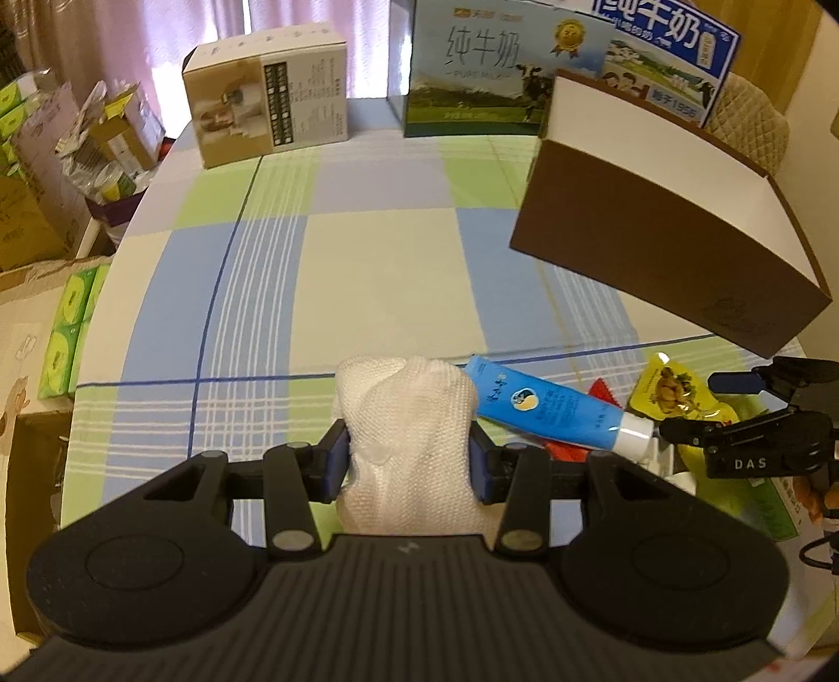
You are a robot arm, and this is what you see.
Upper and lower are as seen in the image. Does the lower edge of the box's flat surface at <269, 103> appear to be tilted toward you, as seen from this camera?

no

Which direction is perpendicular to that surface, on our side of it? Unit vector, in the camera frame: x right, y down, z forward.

(0.33, 0.82, -0.46)

